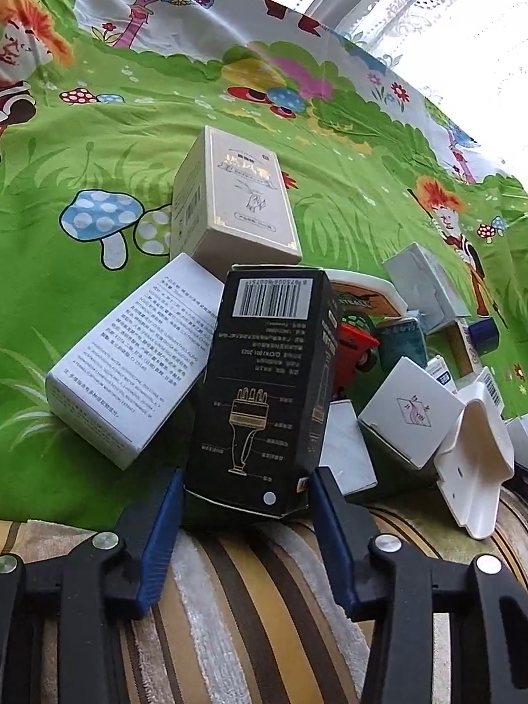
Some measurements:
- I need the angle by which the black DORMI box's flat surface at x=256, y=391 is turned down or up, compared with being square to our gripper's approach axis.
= 31° up
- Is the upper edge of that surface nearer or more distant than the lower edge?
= more distant
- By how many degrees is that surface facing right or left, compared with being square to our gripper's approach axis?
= 23° left
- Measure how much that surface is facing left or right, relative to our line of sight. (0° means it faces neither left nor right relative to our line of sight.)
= 18° left
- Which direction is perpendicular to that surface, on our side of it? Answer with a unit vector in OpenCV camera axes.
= [-0.28, -0.33, -0.90]
